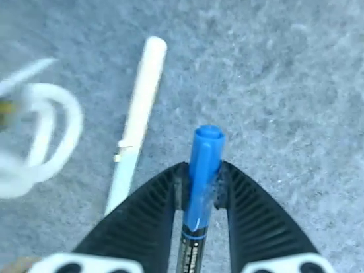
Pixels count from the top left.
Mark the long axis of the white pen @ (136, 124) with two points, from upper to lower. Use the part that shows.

(158, 37) and (113, 216)

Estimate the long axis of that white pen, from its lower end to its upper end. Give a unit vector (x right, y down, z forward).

x=0.26, y=-0.87, z=-0.41

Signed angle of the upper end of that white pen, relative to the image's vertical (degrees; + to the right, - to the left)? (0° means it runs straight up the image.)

14

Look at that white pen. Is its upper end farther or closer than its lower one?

Closer.

